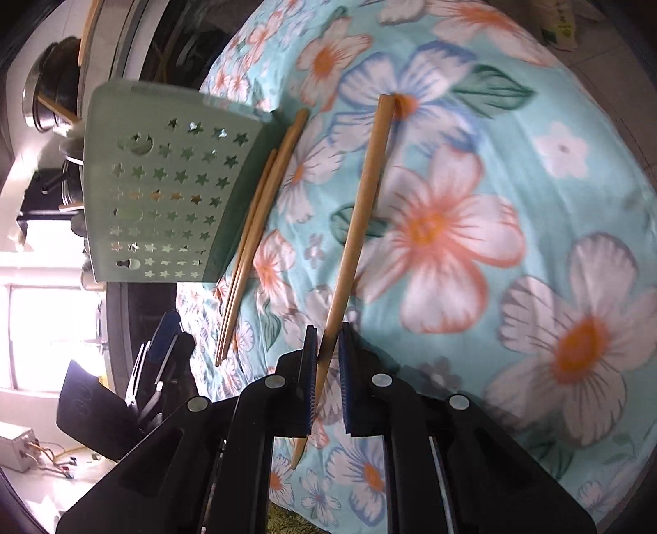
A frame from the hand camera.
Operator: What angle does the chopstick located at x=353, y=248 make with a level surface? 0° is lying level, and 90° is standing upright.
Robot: 3 degrees
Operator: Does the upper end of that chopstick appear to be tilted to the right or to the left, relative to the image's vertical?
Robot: to the right
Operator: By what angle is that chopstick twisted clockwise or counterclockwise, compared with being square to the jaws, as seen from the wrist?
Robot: clockwise by 12 degrees
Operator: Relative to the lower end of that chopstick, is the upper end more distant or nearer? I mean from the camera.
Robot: nearer
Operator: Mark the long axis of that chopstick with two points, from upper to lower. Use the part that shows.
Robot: x=388, y=95 and x=312, y=400
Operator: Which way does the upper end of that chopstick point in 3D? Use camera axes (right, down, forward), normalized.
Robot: x=0.22, y=-0.94, z=-0.27
